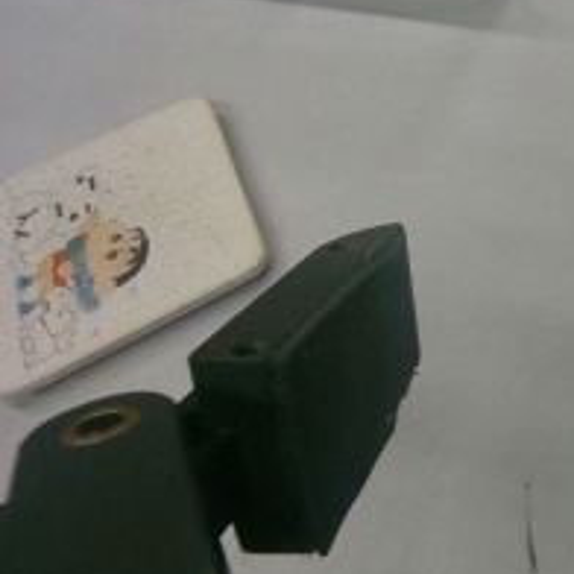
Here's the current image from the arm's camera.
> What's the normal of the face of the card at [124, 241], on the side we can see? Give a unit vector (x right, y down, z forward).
(-0.47, -0.40, -0.78)
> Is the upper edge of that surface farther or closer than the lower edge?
Farther
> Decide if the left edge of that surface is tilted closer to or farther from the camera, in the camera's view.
Farther
